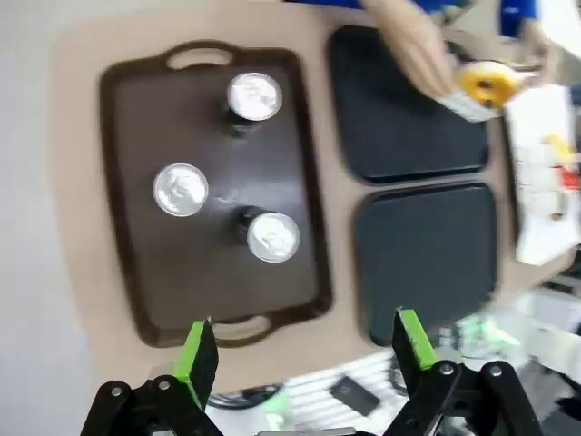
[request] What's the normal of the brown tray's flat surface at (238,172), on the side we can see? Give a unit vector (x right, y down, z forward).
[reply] [0.26, 0.08, -0.96]
